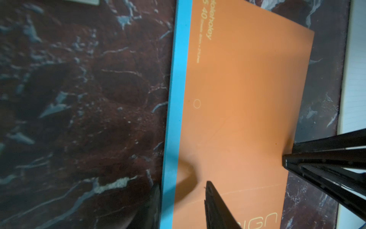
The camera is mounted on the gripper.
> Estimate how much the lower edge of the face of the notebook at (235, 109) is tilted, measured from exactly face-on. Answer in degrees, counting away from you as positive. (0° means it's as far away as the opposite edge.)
6
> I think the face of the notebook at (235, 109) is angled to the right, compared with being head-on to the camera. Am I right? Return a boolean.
true
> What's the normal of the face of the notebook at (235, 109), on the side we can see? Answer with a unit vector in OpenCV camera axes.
x=0.38, y=0.11, z=-0.92
